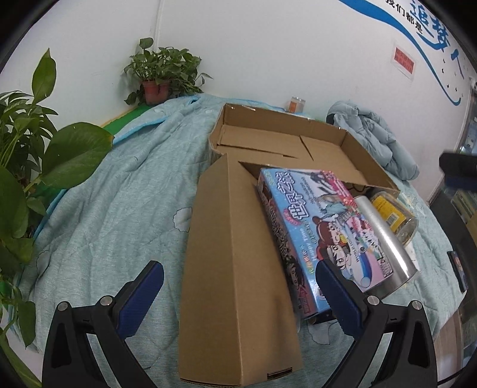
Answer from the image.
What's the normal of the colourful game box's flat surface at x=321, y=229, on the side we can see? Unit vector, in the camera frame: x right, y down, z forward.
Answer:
(0.10, -0.71, -0.70)
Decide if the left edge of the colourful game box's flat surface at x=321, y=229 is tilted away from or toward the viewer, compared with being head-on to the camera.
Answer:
Toward.
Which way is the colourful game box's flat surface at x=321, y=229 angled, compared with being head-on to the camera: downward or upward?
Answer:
Up.
